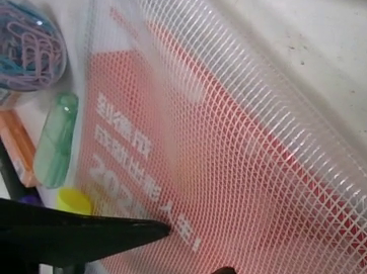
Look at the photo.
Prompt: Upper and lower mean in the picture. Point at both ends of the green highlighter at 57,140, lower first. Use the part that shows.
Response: 45,187 and 68,91

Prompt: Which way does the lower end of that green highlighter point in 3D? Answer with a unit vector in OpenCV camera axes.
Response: [-0.36, 0.72, 0.59]

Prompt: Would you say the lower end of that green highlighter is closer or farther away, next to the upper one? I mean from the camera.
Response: Farther away.

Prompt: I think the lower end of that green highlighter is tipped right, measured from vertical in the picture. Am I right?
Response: No.

